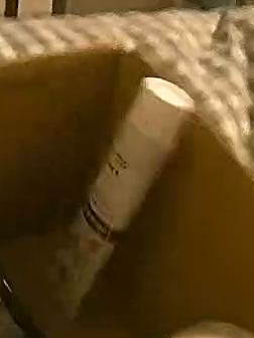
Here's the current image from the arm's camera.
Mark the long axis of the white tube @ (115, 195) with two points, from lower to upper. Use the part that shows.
(53, 306) and (172, 83)
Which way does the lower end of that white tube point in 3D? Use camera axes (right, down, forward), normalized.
(-0.41, 0.76, 0.50)
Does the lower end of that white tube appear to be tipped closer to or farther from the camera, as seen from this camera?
farther
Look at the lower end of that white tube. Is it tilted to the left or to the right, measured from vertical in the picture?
left
